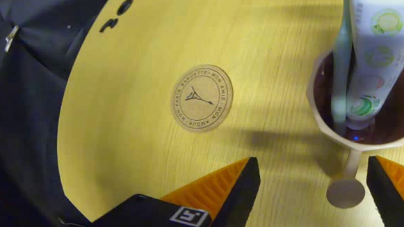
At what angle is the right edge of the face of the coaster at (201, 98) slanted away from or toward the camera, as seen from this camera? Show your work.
Normal (right, down, forward): (-0.57, -0.17, -0.80)
Result: 36° toward
